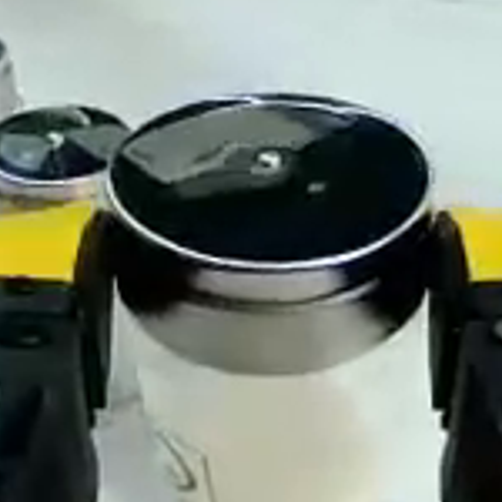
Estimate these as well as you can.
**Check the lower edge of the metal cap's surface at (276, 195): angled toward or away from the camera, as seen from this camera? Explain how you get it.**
Normal (right, down, forward): (-0.02, -0.78, -0.63)
Result: toward the camera

